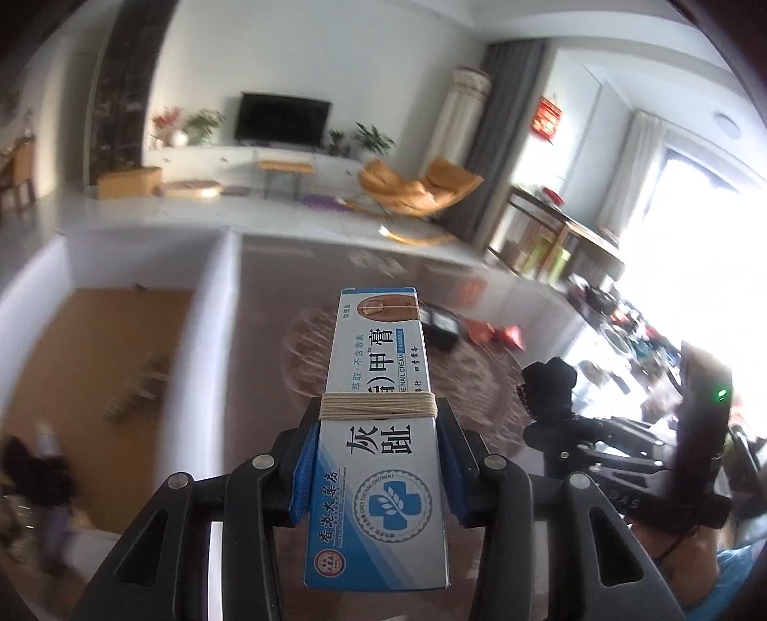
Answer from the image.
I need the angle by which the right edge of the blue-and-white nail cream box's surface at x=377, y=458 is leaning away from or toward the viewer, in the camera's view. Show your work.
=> Normal (right, down, forward): x=0.00, y=-0.76, z=-0.65
Result: 1 deg toward the viewer.
